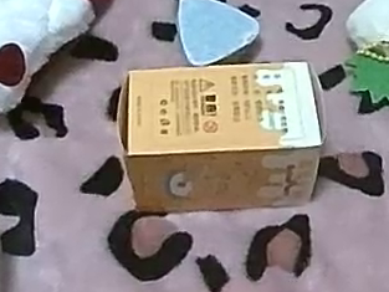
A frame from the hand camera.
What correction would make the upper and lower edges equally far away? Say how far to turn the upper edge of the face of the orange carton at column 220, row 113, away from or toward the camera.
Turn it toward the camera by 35°.
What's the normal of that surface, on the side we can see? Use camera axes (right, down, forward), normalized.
(-0.03, -0.55, -0.84)
